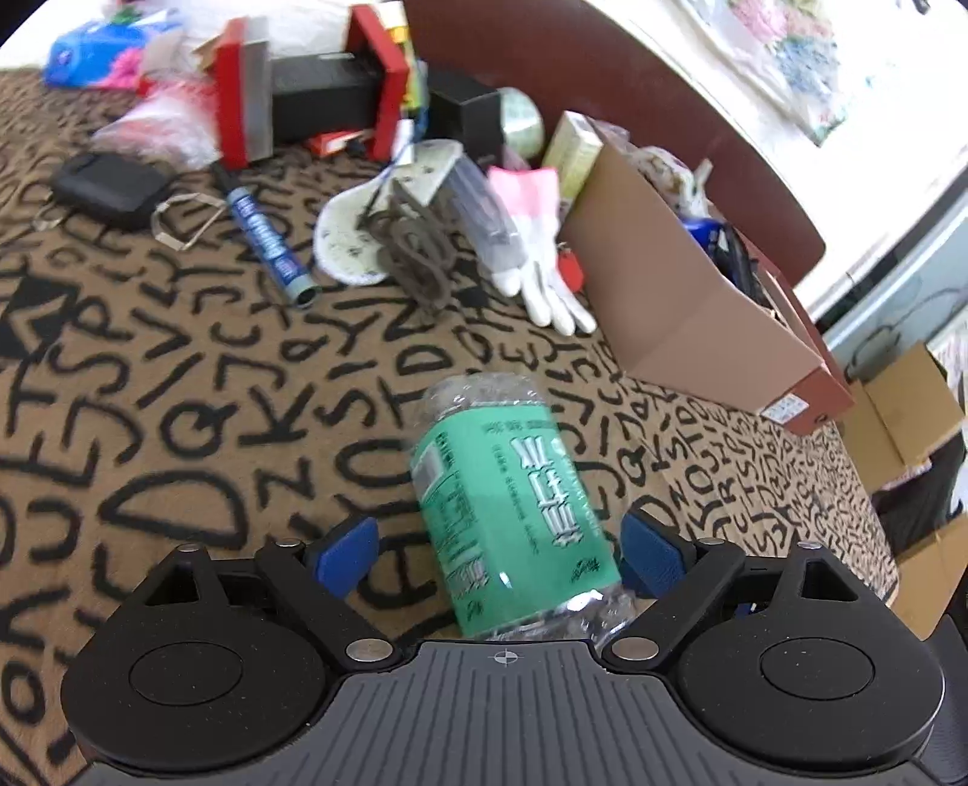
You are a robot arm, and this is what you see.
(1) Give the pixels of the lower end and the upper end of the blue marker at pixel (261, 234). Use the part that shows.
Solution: (311, 304) and (215, 163)
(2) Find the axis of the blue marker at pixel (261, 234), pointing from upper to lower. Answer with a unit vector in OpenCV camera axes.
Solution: x=0.64, y=0.75, z=-0.14
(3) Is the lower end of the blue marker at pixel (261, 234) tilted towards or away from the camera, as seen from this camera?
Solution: towards
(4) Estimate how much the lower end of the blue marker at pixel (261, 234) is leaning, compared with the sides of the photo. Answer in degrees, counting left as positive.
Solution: -34
